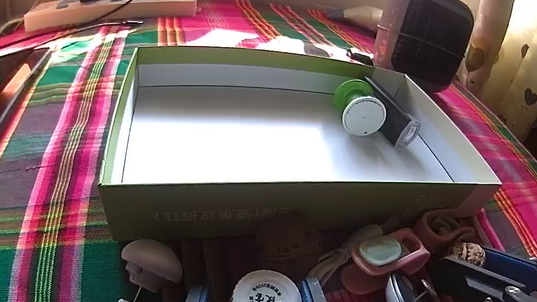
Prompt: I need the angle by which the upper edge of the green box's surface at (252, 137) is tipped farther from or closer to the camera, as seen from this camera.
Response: farther from the camera by 52°

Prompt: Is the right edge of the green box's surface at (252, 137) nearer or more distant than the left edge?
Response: more distant

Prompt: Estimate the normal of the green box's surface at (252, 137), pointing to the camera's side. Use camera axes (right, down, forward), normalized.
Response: x=0.20, y=-0.75, z=-0.63

